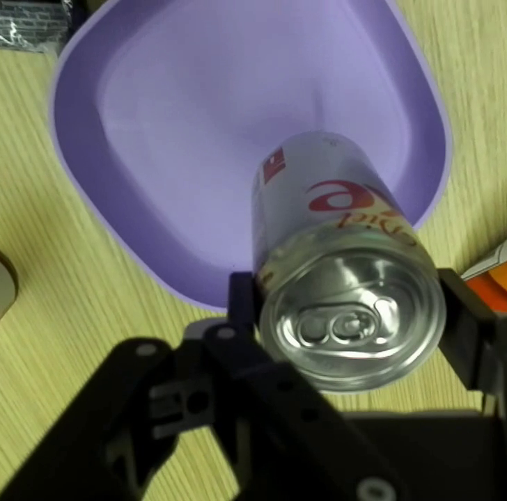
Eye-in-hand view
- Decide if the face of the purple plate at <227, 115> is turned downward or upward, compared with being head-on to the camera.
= down
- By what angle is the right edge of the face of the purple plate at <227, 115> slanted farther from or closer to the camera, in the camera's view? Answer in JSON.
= {"direction": "closer", "degrees": 7}
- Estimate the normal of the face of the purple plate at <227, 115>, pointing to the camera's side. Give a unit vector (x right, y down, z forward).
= x=-0.07, y=0.48, z=-0.87
